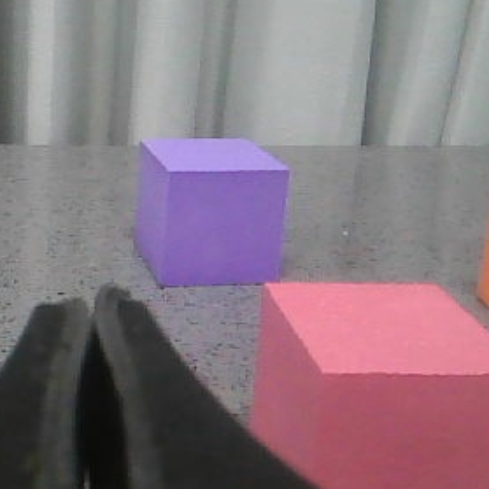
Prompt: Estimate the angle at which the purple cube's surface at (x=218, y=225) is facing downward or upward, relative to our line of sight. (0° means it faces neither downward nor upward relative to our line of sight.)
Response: 21 degrees down.

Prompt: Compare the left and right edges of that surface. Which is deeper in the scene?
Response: Right.

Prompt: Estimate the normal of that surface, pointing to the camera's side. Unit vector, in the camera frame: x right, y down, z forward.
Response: x=0.32, y=0.37, z=-0.87

